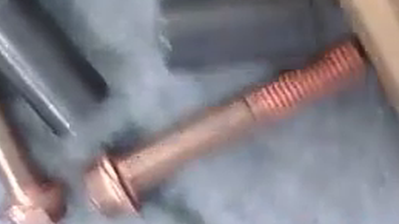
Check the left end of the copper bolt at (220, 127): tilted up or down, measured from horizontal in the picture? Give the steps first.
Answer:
Ends: left (87, 194); right (364, 55)
Result: Down
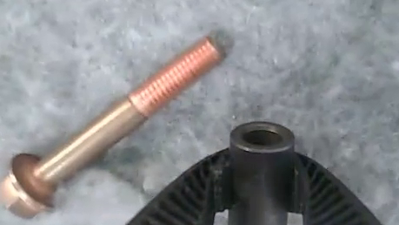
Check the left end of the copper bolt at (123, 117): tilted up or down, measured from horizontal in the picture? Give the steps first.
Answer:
Ends: left (7, 206); right (218, 44)
Result: Down
